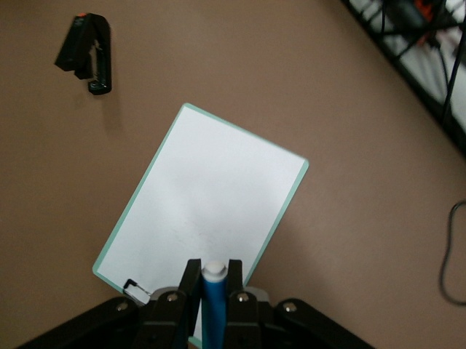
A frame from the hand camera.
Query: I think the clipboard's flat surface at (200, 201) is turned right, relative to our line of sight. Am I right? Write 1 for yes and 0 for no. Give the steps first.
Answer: Normal (right, down, forward): x=-0.18, y=-0.16, z=-0.97
Result: 0
